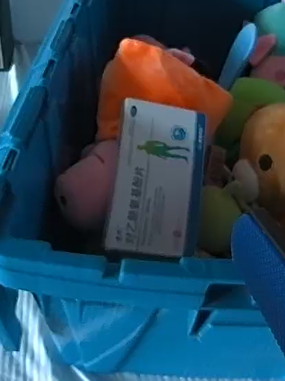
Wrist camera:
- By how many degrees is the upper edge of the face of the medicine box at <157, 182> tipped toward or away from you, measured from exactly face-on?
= 14° away
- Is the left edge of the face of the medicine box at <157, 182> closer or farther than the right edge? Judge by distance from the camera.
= closer
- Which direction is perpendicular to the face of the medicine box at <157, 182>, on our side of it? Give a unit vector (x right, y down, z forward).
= (0.26, -0.21, -0.94)
